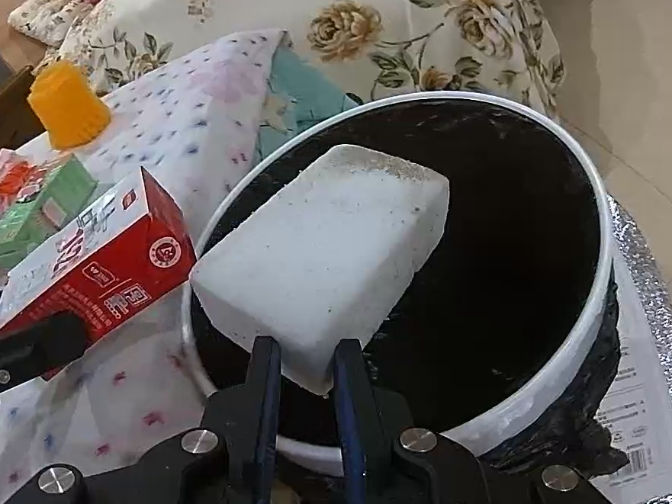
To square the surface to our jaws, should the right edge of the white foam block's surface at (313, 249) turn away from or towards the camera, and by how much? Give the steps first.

Normal (right, down, forward): [-0.12, -0.66, -0.74]
Line between the fingertips: [1.00, 0.00, 0.08]
Result: Turn it away from the camera by 10°

